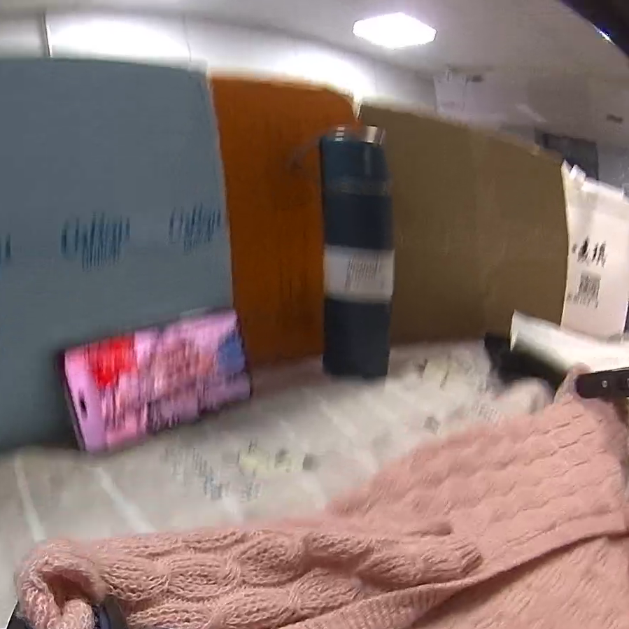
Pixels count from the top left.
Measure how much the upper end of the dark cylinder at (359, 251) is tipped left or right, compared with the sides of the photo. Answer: 0°
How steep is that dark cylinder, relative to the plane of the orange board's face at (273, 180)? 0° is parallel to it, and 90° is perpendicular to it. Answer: 3°
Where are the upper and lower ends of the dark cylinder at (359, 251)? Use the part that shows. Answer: (354, 126) and (352, 377)
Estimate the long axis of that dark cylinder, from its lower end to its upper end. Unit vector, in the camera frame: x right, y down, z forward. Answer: [0.06, -0.97, -0.22]
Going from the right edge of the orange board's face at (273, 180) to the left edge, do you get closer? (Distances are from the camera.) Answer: yes
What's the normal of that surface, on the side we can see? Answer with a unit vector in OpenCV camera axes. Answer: [0.47, 0.27, -0.84]
